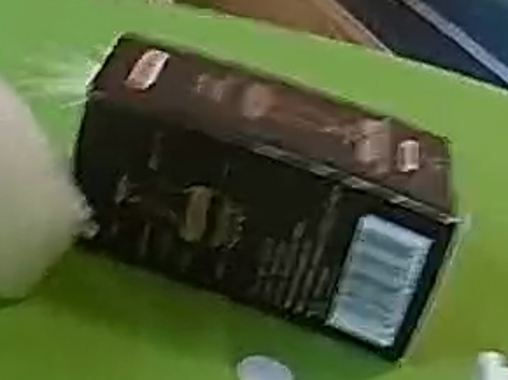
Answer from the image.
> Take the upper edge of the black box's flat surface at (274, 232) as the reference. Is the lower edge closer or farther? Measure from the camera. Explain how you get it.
Normal (right, down, forward): x=-0.12, y=0.40, z=-0.91
Result: Farther.
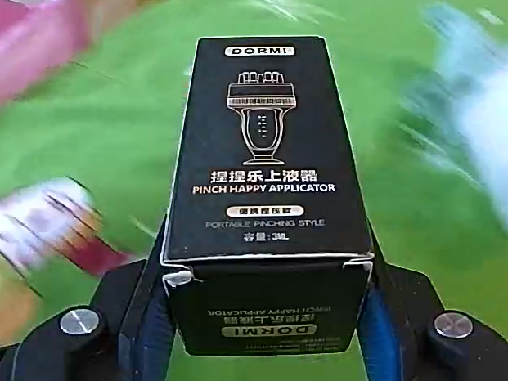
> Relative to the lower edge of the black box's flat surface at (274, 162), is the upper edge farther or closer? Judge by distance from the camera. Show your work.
Normal (right, down, forward): x=-0.01, y=-0.63, z=-0.78
Result: Farther.
